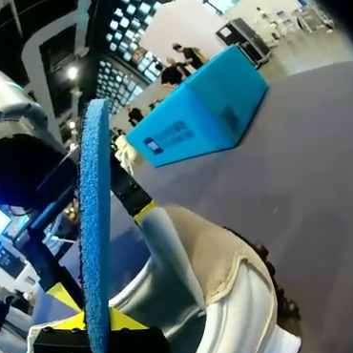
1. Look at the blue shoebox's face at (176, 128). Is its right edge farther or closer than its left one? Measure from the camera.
closer
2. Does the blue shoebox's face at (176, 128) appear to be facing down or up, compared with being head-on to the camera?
down
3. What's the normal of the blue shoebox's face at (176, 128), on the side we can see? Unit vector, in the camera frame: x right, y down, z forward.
[-0.58, 0.69, -0.43]
